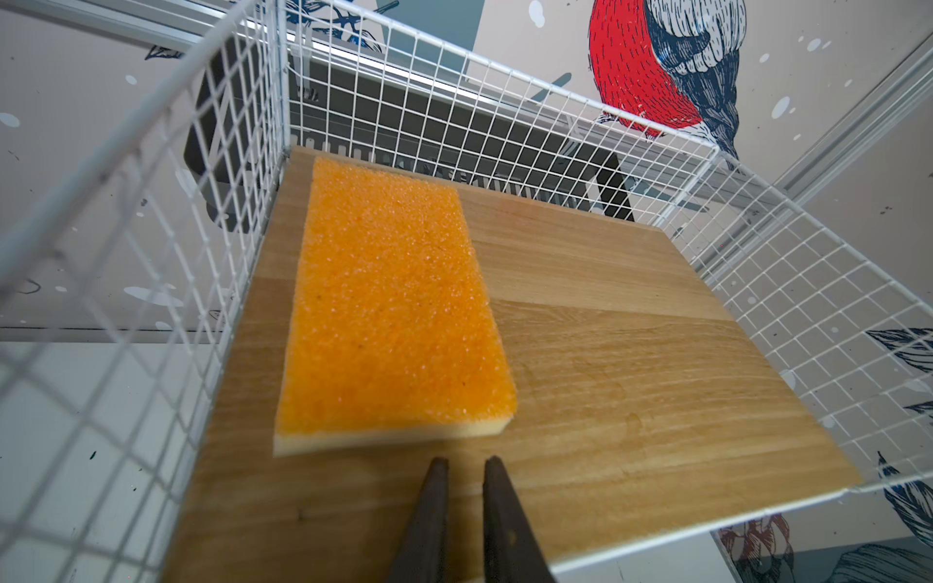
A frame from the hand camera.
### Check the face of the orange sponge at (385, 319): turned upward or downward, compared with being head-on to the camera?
Upward

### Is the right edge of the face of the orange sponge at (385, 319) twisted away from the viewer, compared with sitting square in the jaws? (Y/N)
Y

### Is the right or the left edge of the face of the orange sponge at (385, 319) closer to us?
The left edge

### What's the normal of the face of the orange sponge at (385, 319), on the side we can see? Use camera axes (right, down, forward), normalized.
[0.33, -0.64, -0.69]

